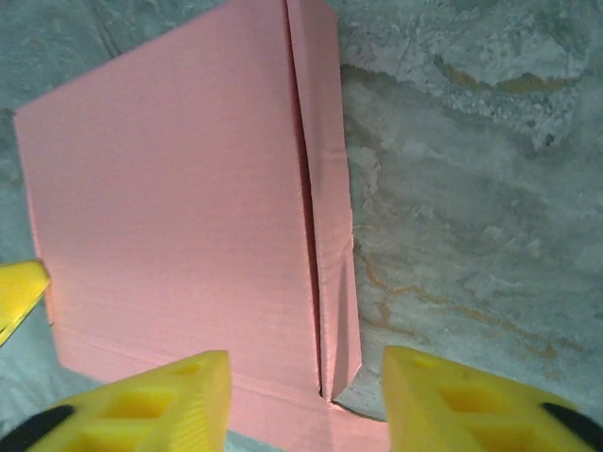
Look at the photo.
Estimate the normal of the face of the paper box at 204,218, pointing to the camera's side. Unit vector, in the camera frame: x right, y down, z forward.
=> (-0.54, 0.15, -0.83)
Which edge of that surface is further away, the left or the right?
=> Left.
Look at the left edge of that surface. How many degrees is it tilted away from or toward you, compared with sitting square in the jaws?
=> Away by 33°.
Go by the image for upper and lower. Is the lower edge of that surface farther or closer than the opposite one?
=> Farther.
